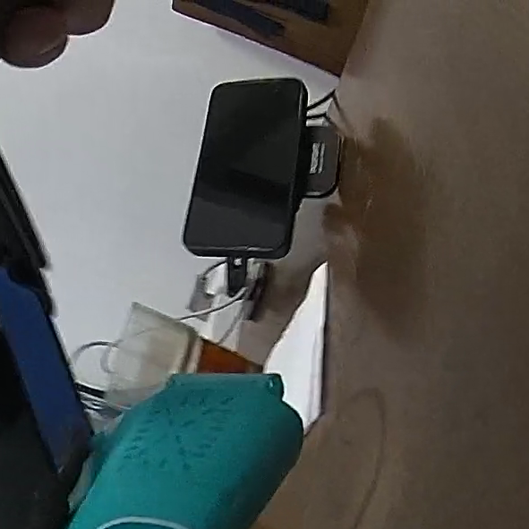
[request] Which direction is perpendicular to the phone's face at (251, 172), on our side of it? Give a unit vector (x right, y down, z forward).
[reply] [-0.34, -0.46, -0.82]
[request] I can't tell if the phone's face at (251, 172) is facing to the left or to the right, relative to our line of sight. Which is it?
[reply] Left.
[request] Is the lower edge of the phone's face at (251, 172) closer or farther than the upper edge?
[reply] Closer.
